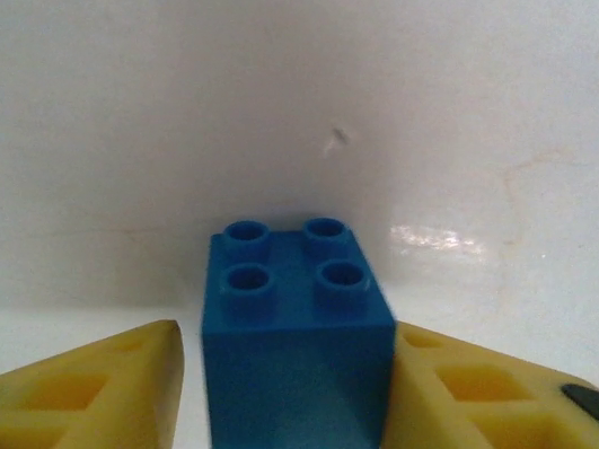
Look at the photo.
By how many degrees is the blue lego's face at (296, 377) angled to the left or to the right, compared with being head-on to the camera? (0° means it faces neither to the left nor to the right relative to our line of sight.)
right by 11°

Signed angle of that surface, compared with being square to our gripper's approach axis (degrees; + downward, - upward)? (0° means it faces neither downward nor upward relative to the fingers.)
-4

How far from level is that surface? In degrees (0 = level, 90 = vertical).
1°

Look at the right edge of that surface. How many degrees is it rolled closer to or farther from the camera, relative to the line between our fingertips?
farther by 5°

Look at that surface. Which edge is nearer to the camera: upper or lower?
upper

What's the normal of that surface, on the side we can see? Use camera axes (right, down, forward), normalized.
(0.14, 0.47, -0.87)

